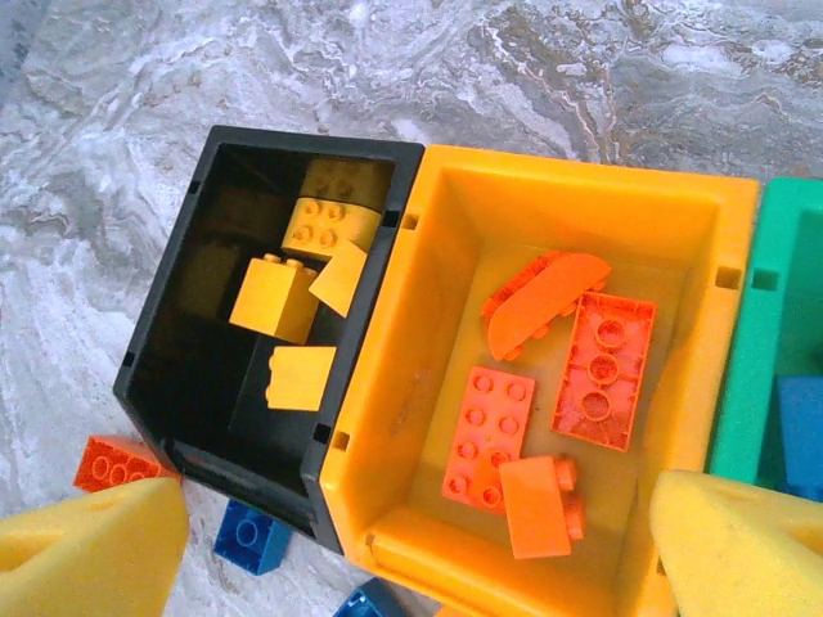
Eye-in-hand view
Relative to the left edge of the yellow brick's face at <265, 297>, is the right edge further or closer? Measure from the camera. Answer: closer
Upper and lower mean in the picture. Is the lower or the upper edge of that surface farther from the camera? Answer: the upper edge
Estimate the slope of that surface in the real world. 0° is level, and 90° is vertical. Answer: 2°
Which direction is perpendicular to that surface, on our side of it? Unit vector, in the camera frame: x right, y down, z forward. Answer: (-0.32, -0.22, -0.92)
